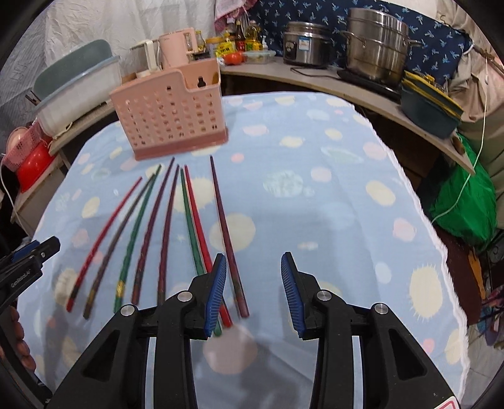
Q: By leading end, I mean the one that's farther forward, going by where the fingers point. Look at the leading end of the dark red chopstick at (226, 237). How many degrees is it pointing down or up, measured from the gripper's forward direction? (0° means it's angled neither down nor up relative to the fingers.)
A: Up by 35°
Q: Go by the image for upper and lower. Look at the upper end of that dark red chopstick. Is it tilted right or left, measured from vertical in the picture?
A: Left
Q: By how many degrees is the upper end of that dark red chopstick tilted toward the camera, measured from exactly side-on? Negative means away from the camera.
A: -40
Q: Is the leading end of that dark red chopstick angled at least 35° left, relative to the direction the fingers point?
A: Nope
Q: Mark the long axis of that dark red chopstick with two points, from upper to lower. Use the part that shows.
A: (210, 155) and (245, 317)
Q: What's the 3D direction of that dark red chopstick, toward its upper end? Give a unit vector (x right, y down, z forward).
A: [-0.25, -0.72, 0.65]
